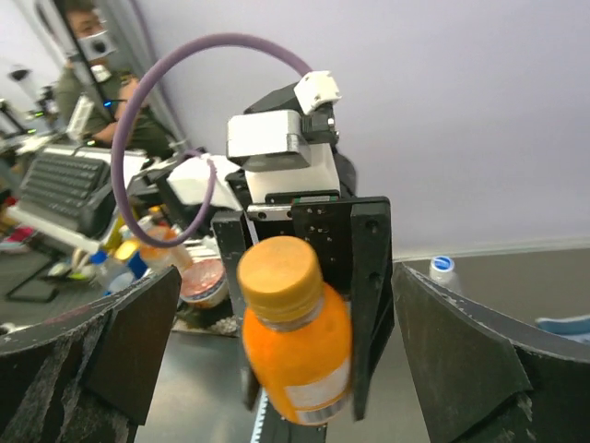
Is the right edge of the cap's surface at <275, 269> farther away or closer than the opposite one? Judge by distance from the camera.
closer
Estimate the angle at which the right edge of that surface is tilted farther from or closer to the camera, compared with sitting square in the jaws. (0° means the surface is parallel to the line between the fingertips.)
closer to the camera by 13 deg
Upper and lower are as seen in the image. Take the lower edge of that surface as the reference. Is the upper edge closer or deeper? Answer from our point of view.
deeper
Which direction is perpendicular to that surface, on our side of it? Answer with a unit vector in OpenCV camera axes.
(-0.22, -0.76, -0.61)
